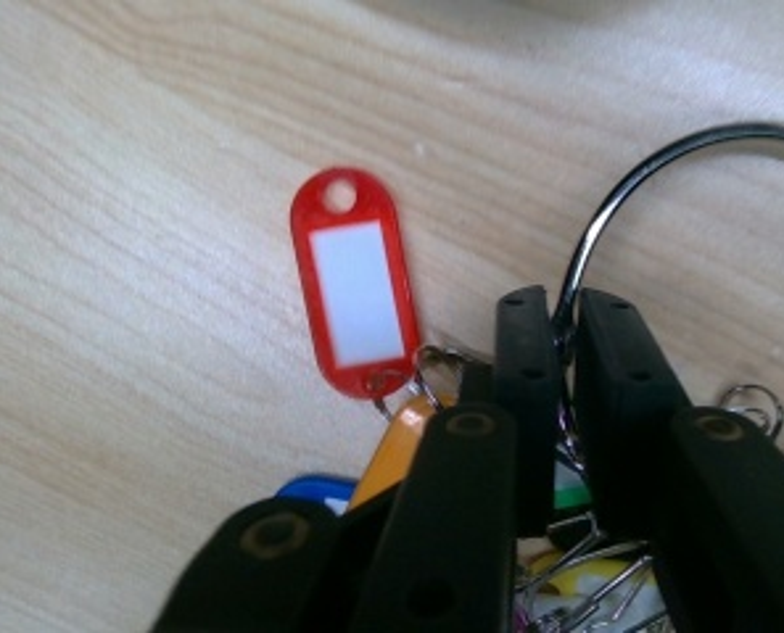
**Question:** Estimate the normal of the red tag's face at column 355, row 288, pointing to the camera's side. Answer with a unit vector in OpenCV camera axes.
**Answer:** (-0.12, 0.09, -0.99)

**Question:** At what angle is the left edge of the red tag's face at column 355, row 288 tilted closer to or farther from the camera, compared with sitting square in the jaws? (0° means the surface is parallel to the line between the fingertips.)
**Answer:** 5 degrees closer

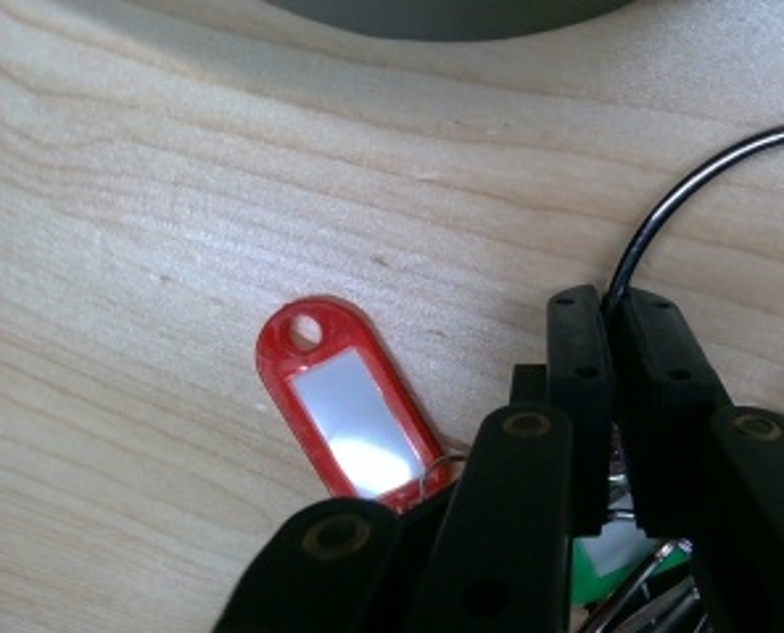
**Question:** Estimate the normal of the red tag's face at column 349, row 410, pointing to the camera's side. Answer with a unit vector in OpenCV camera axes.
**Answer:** (-0.20, 0.21, -0.96)

